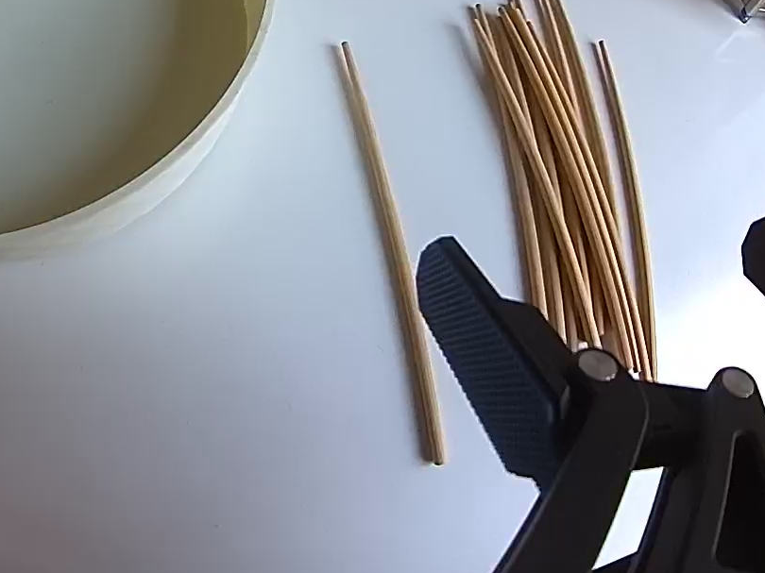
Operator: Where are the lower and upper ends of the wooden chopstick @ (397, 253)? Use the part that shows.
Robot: (436, 466) and (341, 42)
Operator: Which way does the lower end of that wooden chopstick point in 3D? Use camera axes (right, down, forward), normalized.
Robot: x=0.22, y=0.97, z=-0.13
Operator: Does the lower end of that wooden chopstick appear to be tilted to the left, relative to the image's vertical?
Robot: no
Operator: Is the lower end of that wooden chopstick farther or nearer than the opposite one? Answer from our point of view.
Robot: nearer
